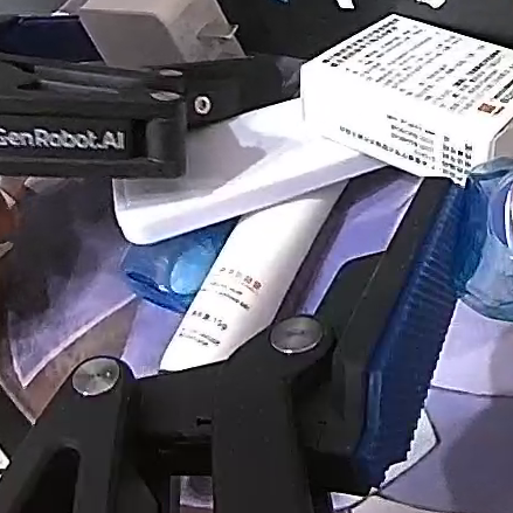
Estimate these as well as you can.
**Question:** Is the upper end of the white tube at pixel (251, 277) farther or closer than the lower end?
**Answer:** Farther.

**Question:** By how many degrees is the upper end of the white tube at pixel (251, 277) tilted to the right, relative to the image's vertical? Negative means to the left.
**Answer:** 39

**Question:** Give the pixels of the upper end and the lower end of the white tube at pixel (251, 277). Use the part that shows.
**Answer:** (334, 175) and (171, 379)

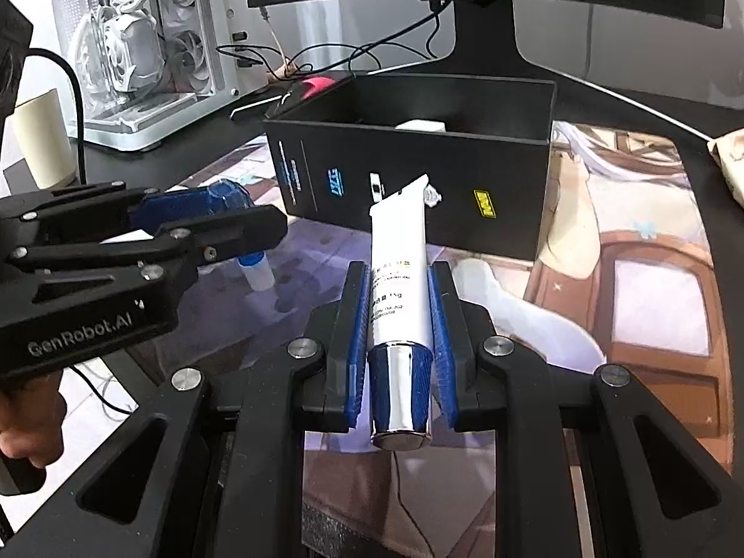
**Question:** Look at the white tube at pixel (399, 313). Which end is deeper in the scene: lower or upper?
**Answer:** The upper end.

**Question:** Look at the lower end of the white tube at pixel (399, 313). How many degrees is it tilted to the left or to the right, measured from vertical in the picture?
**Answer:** 1° to the right.

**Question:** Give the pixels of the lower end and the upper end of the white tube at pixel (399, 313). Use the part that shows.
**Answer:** (401, 450) and (397, 175)

